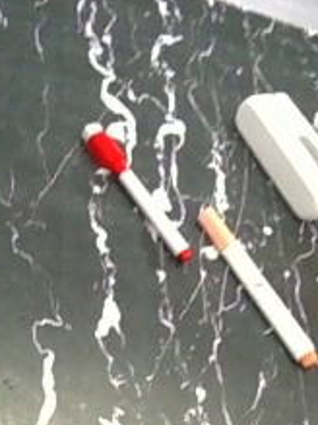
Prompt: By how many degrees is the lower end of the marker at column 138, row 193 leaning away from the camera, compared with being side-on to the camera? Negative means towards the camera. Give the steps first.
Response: Ends: lower column 188, row 260; upper column 87, row 125
Axis, upper to lower (right, down, forward): x=0.58, y=0.76, z=-0.29
Result: -19

